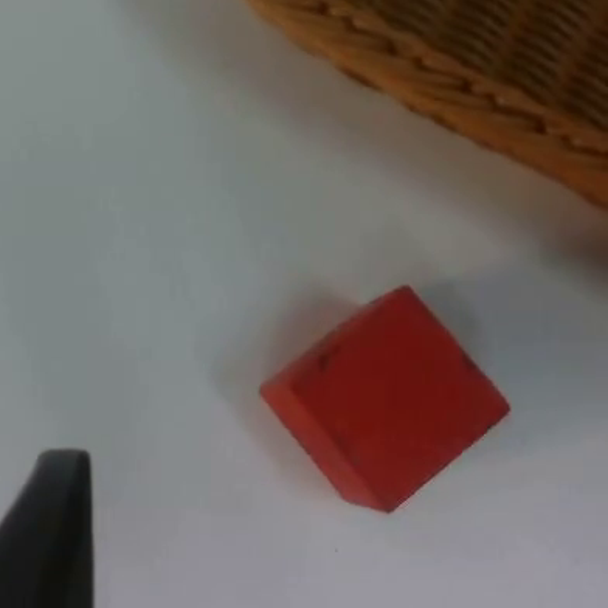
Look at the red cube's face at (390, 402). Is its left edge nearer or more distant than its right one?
Nearer.
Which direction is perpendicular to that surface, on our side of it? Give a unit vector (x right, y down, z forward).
[0.20, -0.19, -0.96]
